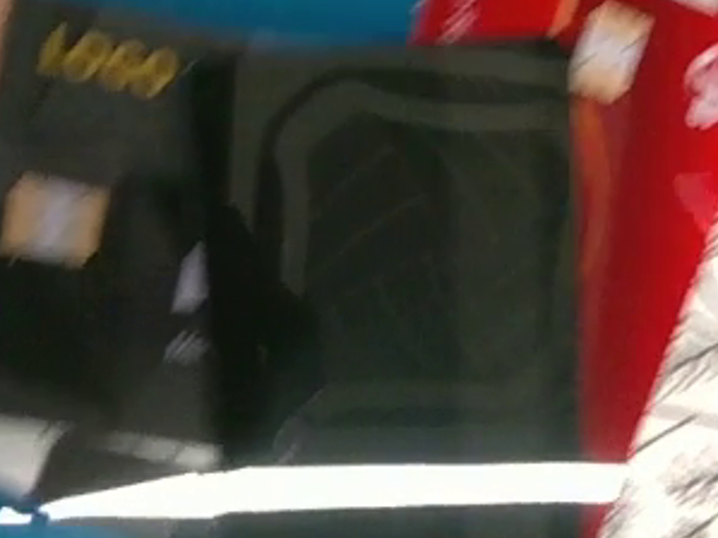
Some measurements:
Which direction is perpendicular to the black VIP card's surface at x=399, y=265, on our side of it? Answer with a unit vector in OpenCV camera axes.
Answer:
[0.29, 0.19, -0.94]
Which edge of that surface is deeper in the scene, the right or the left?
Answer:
Right.
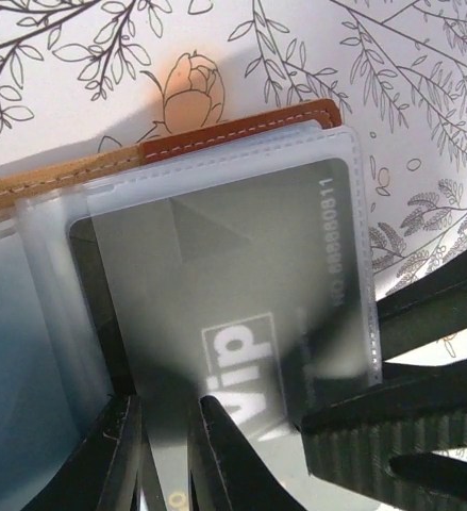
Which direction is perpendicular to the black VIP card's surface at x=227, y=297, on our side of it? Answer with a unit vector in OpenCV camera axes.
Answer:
[0.29, 0.27, -0.92]
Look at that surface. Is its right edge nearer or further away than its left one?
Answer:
Further away.
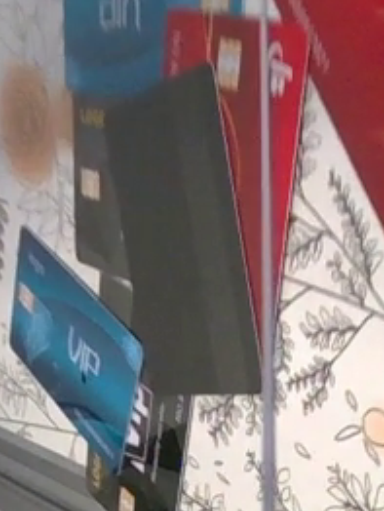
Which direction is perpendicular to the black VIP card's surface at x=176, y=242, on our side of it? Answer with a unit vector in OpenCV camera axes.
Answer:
[-0.80, 0.10, -0.59]
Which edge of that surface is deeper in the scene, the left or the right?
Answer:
Left.
